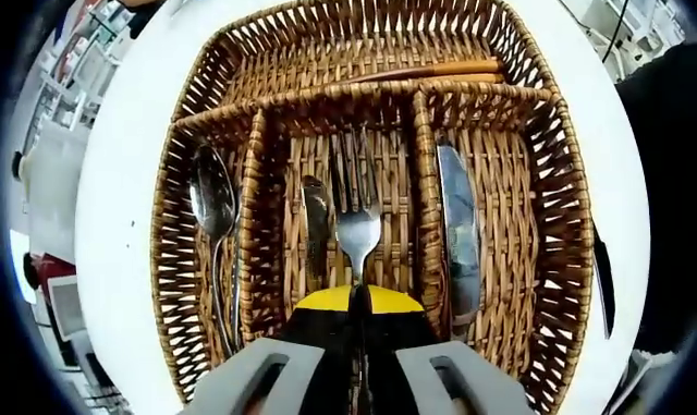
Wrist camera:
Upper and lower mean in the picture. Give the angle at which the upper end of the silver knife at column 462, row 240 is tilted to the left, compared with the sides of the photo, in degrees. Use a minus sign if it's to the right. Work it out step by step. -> Ends: upper column 447, row 140; lower column 464, row 339
Result: 5
